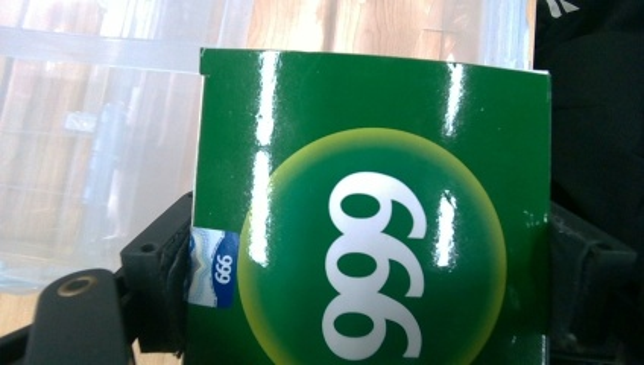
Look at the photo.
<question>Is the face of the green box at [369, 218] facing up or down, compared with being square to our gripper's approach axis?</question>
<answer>up</answer>
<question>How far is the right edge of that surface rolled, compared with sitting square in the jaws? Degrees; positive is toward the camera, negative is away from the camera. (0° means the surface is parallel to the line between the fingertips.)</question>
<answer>1</answer>
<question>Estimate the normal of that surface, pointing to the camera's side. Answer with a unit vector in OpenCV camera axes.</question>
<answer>x=-0.02, y=-0.02, z=-1.00</answer>
